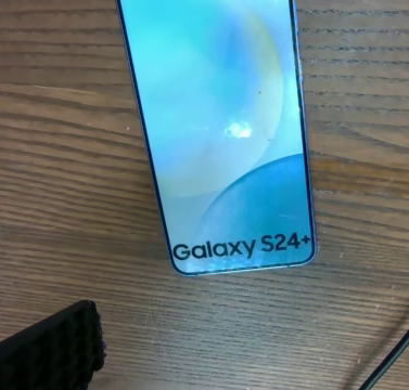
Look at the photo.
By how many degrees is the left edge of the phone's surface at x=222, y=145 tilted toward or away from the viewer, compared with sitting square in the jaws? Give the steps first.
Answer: Normal (right, down, forward): [-0.19, 0.27, -0.94]
Line between the fingertips: [0.98, 0.01, -0.18]
Result: 1 deg away from the viewer.
